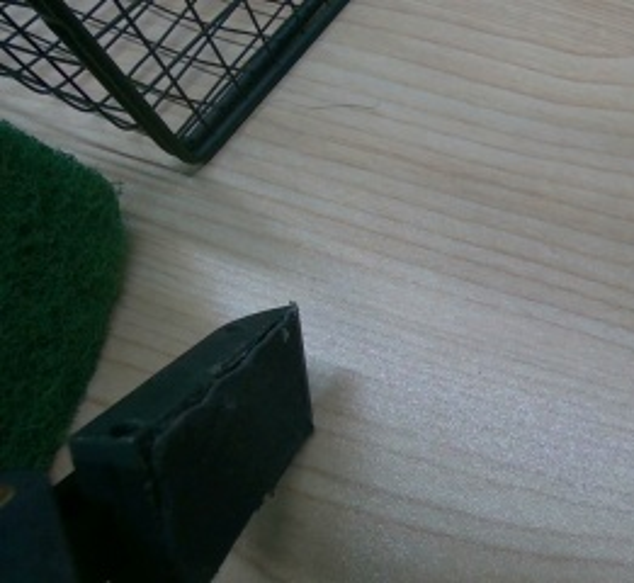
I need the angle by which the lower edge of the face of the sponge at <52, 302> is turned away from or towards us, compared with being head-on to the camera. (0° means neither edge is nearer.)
Away from us by 1°
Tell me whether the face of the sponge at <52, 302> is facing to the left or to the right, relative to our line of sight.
To the right
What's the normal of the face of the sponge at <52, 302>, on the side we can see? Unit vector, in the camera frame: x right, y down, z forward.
(0.95, 0.00, -0.30)
